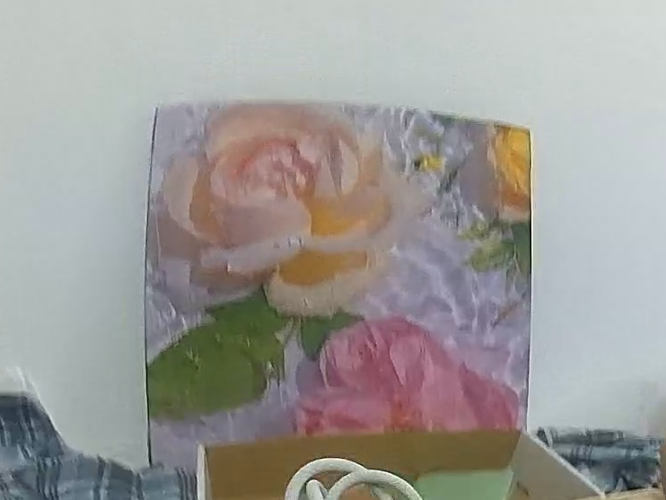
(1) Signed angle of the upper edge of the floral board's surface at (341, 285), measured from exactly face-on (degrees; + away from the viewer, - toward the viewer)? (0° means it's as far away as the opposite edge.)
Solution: 7
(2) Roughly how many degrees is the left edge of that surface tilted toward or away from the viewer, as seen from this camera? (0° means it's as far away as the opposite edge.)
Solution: 9 degrees toward
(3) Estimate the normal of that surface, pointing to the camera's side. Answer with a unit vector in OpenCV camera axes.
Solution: [0.13, -0.19, -0.97]
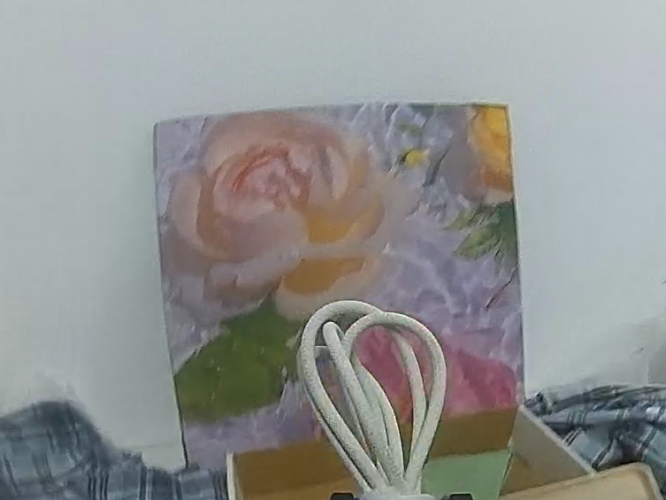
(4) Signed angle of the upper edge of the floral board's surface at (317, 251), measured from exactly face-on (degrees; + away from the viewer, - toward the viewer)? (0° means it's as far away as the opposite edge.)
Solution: 3
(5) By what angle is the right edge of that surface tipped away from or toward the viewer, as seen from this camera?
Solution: 3 degrees away
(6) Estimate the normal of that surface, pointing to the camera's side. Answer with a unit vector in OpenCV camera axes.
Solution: [0.08, -0.06, -0.99]
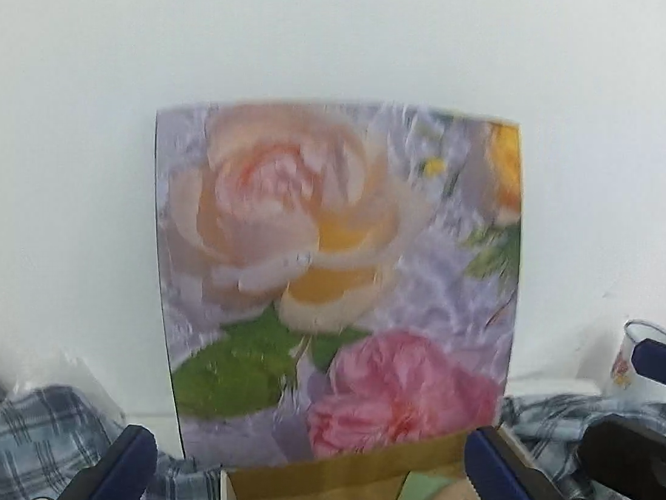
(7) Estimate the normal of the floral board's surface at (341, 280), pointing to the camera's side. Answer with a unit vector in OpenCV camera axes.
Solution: [0.14, 0.05, -0.99]
